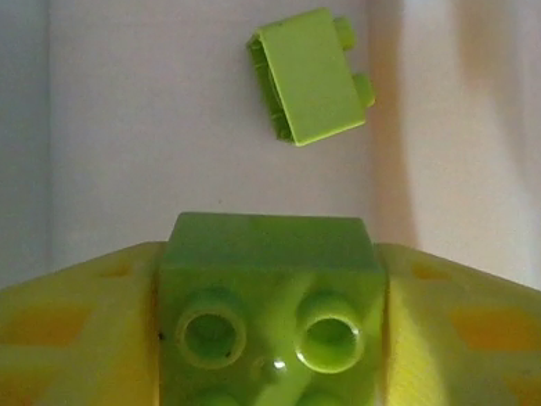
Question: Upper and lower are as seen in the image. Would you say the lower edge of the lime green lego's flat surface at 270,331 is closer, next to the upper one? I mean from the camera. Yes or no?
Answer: no

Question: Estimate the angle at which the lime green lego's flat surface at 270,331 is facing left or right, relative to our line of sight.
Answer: 2 degrees right

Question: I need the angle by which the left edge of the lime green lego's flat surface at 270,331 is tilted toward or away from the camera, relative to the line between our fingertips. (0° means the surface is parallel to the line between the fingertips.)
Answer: 2 degrees toward the camera

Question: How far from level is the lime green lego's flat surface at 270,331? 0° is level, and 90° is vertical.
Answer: 15 degrees

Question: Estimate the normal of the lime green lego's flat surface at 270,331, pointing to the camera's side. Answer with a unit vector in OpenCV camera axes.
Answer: x=0.03, y=0.39, z=-0.92

